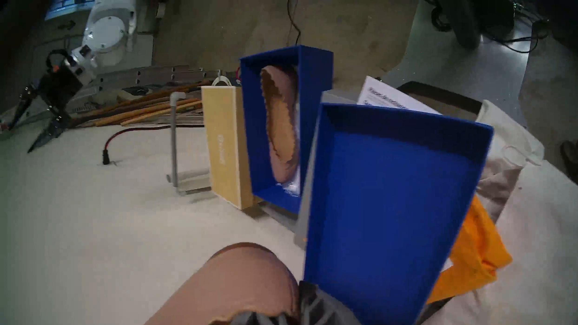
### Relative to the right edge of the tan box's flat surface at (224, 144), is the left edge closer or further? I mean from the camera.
Further

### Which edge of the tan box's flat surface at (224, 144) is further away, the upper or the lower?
The lower edge

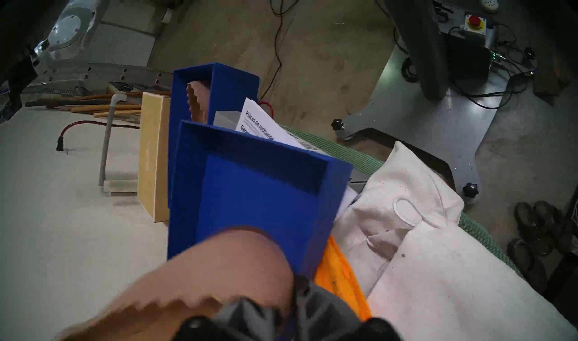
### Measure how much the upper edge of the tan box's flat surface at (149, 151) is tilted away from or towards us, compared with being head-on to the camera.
3° away from us

